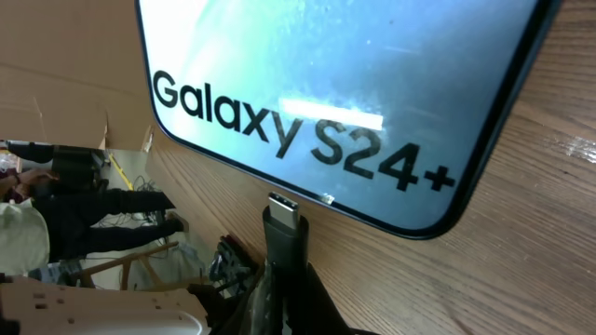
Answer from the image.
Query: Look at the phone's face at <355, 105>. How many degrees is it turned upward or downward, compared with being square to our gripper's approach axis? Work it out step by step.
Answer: Normal (right, down, forward): [-0.47, 0.32, -0.82]
Fingers: [0.00, -0.42, 0.91]
Result: Up by 3°.
